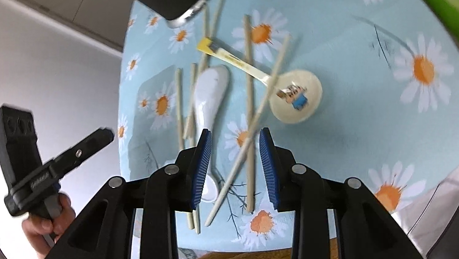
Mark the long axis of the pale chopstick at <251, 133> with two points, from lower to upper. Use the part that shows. <206, 226> and <289, 35>
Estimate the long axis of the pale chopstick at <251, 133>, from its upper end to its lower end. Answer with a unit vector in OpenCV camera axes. x=-0.38, y=0.91, z=0.20
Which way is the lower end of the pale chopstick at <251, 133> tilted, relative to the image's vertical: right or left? Left.
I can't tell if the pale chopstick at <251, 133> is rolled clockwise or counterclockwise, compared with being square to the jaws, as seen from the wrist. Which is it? Clockwise.
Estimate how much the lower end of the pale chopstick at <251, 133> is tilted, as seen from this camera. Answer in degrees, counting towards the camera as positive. -14
